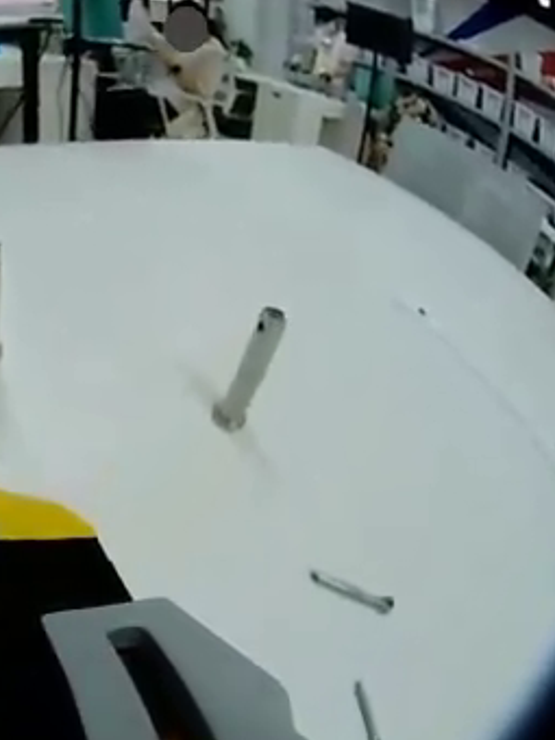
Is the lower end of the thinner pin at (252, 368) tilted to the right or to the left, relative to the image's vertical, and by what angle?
To the left by 25 degrees.

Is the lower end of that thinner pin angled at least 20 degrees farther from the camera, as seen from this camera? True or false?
True.

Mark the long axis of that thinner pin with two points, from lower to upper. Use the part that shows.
(223, 426) and (277, 307)

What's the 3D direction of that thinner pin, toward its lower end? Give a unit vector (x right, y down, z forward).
[-0.39, 0.73, 0.56]

